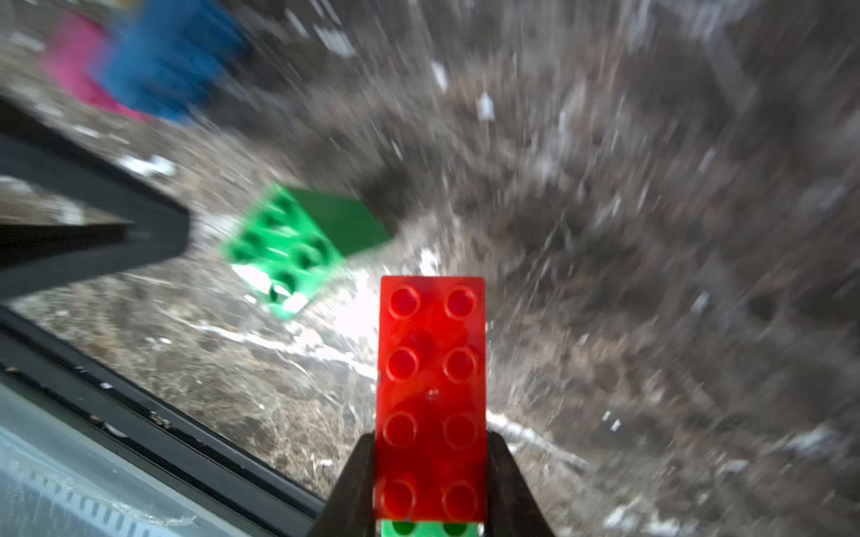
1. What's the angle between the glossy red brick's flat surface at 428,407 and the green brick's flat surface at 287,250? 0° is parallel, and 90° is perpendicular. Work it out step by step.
Normal (right, down, forward): [-0.03, -0.19, -0.98]
Other normal: [-0.05, 0.19, -0.98]
Result: 22°.
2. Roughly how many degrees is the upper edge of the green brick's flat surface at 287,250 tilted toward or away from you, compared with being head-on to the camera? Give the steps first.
Normal (right, down, forward): [-0.05, 0.19, -0.98]
Result: Toward by 9°.
